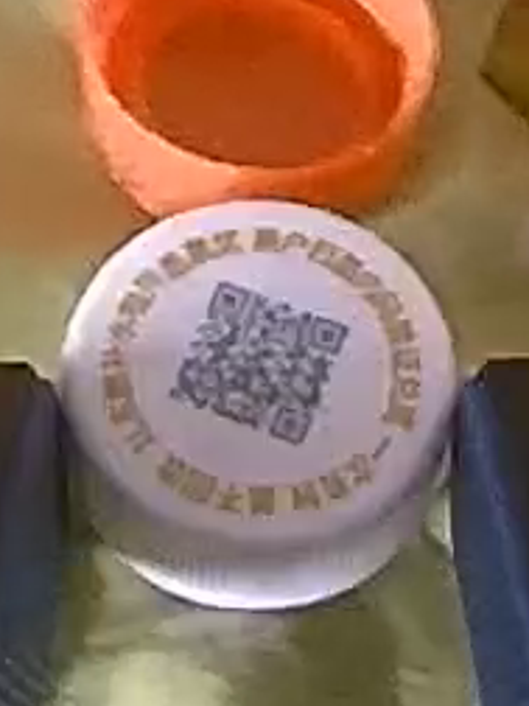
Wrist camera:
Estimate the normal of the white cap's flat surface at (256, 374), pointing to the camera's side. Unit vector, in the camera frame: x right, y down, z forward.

(0.02, -0.47, -0.88)

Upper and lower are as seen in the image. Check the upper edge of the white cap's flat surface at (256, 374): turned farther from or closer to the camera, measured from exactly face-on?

Farther

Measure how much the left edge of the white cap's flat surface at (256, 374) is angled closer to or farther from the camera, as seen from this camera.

1° closer

